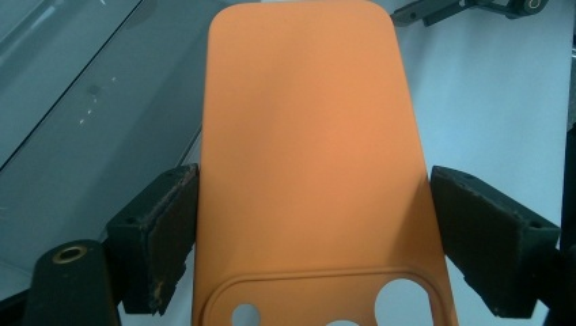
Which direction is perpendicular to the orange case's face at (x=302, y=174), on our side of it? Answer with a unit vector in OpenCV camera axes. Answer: [0.01, -0.30, -0.95]
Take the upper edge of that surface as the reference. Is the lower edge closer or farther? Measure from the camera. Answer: closer
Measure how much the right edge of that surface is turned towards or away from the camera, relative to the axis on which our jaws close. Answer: 0 degrees
